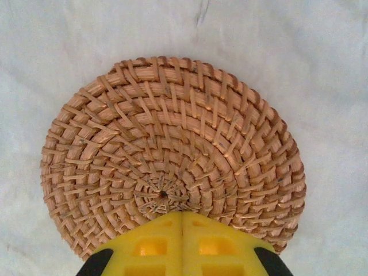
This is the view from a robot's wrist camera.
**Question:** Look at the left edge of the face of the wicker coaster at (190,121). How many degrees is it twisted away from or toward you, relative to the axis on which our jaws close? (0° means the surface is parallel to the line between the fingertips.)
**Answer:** Away from me by 4°.

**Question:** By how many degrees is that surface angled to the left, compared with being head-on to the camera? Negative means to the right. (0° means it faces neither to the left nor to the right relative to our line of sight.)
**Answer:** 2

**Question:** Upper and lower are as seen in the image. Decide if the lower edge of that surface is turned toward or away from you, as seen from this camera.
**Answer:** Away from me.

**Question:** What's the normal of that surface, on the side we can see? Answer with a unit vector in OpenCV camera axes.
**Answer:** x=-0.06, y=0.27, z=-0.96

